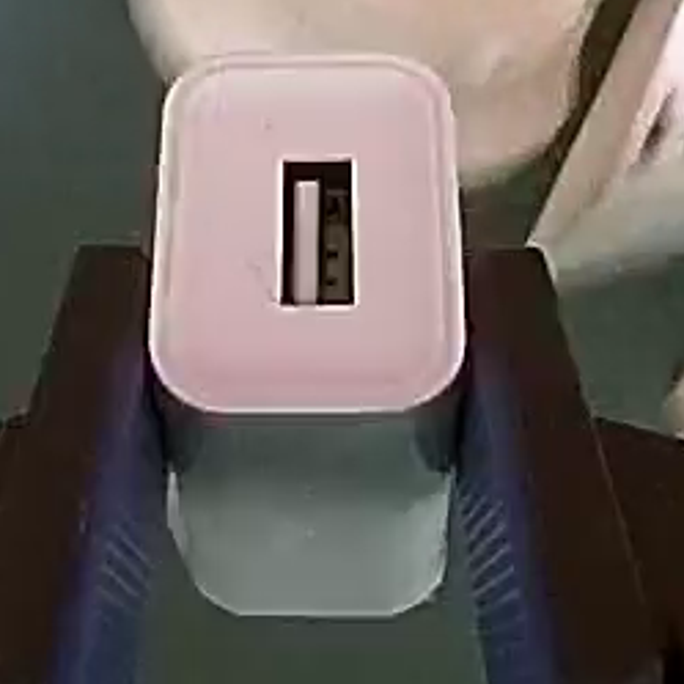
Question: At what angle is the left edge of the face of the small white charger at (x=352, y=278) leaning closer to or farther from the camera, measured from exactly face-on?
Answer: Closer by 1°.

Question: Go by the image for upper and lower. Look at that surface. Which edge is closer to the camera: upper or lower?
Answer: Lower.

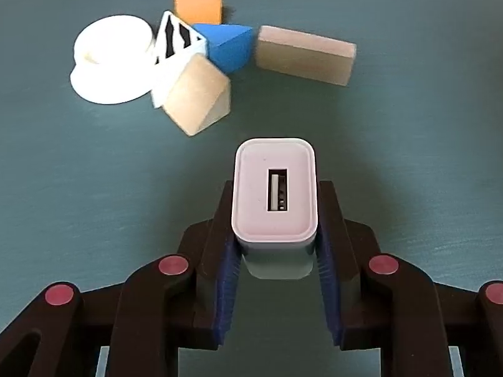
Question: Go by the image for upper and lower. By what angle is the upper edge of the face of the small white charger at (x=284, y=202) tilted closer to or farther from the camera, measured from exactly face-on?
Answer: Farther by 22°.

